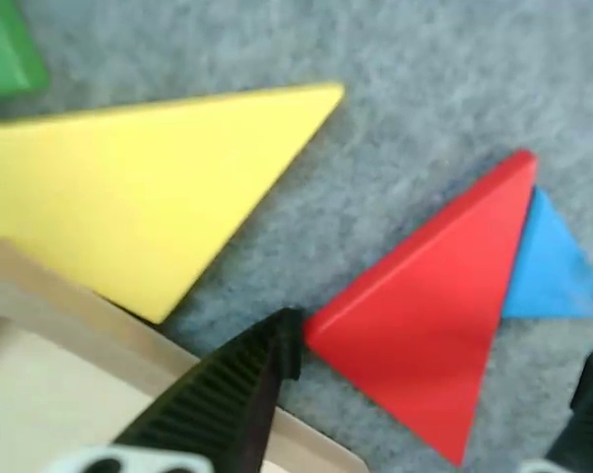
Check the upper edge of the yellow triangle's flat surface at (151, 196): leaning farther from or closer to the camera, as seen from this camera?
Closer
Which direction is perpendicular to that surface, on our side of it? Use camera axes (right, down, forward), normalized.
[-0.02, 0.44, -0.90]
